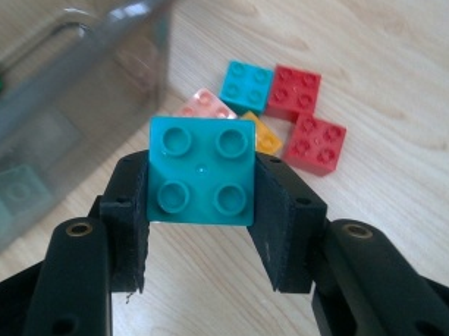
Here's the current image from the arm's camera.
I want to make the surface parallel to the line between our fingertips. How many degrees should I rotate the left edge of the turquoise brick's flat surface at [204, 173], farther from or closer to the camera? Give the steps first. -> Normal (right, down, forward): [0.14, -0.02, -0.99]
Line between the fingertips: [0.98, 0.00, 0.18]
Result: Turn it 2 degrees closer to the camera
